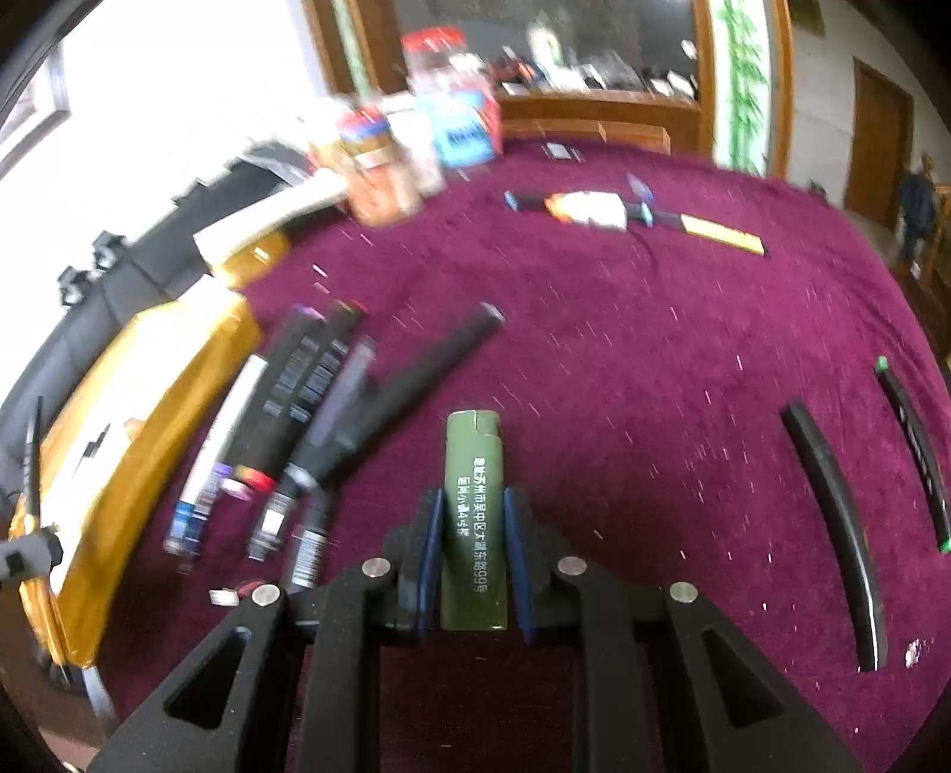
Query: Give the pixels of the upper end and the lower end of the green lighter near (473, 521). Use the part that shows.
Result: (474, 409) and (473, 631)
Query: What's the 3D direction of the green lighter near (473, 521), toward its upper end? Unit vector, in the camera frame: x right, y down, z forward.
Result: (0.00, -0.81, 0.59)
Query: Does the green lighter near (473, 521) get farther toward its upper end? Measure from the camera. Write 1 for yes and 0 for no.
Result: 1
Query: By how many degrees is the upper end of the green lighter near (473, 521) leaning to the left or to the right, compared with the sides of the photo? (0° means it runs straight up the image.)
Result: 0°.
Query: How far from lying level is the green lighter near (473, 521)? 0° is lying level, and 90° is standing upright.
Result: 6°.
